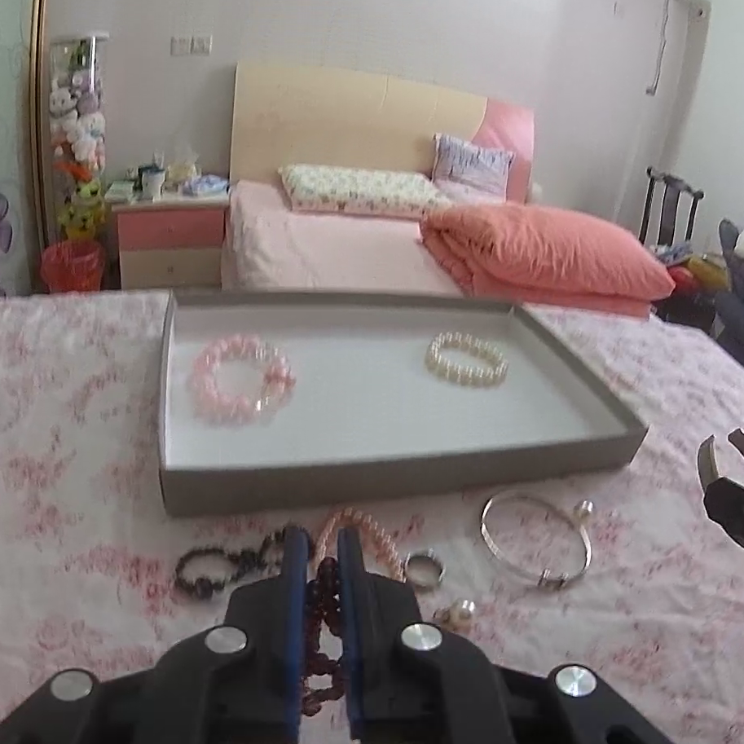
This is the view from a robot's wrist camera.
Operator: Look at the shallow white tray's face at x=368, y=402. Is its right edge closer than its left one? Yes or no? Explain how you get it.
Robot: Normal (right, down, forward): [0.18, -0.82, -0.54]
Result: No.
